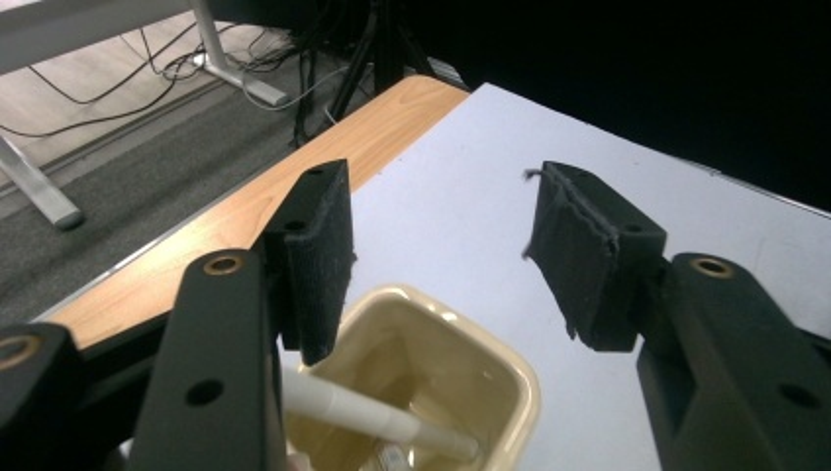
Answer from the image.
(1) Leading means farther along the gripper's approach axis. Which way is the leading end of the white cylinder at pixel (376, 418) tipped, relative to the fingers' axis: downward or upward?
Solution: down
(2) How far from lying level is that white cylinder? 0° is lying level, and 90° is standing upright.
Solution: 52 deg
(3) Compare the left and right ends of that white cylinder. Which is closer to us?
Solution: left
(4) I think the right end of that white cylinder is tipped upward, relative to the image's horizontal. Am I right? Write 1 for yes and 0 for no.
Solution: 0
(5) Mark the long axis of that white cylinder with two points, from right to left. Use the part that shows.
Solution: (477, 450) and (276, 387)
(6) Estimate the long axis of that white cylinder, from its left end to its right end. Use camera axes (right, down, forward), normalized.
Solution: (0.58, 0.48, 0.65)
